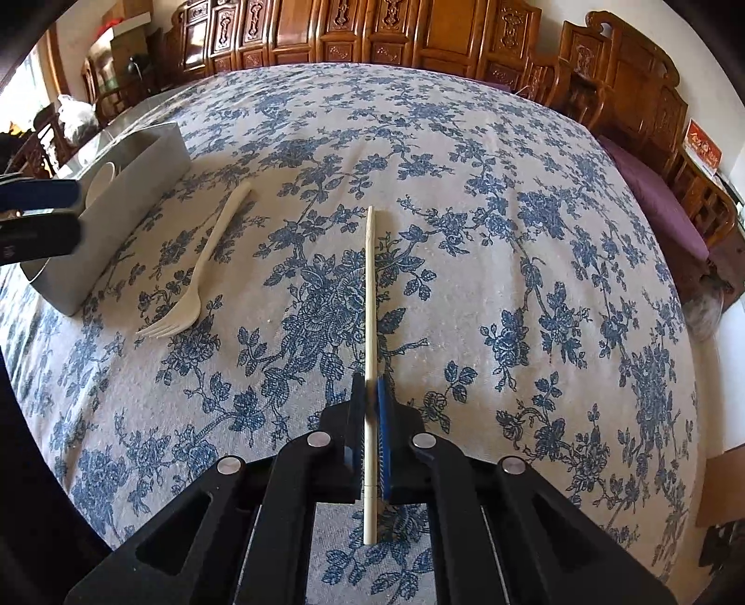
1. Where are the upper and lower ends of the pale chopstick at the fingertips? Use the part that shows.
(369, 206) and (372, 544)
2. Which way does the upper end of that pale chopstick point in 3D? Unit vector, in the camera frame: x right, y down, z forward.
[-0.01, -0.83, 0.56]
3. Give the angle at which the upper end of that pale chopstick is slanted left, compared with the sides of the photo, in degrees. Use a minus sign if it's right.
0
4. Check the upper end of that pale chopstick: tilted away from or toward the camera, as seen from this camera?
away
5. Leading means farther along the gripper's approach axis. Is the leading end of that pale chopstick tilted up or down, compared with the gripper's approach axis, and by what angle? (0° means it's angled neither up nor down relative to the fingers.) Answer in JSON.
{"direction": "up", "degrees": 43}
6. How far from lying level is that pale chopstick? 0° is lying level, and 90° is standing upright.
3 degrees
